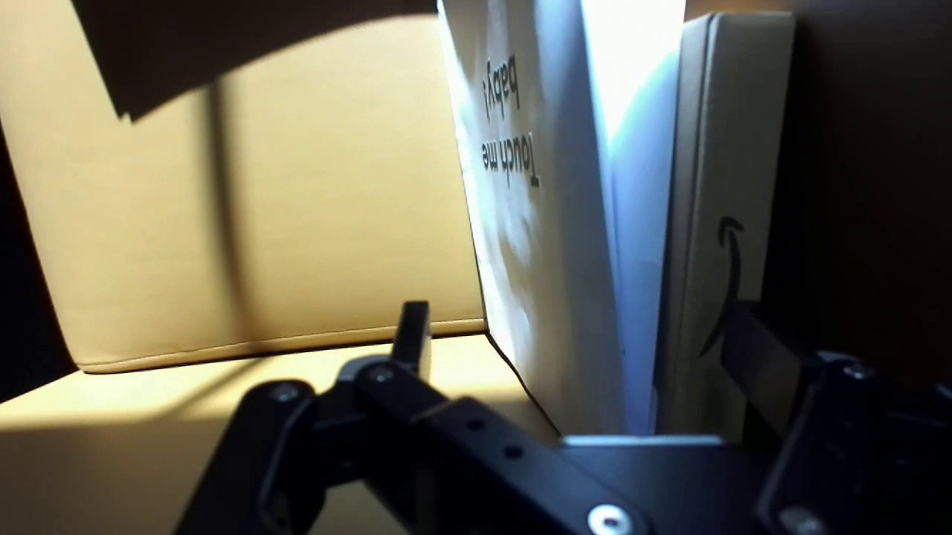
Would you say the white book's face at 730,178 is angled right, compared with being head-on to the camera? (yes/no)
Yes.
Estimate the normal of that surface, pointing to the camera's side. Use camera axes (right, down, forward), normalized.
x=0.13, y=0.21, z=-0.97
